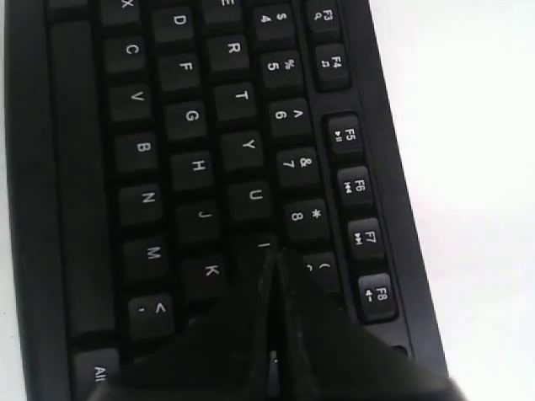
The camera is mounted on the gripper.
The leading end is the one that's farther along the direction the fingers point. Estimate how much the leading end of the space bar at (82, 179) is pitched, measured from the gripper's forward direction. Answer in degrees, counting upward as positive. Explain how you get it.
Ends: upper (71, 20); lower (91, 334)
Axis, lower to upper (right, down, forward): x=-0.14, y=-0.98, z=0.13
Fingers: x=-0.01, y=-0.38, z=0.92
Result: 60

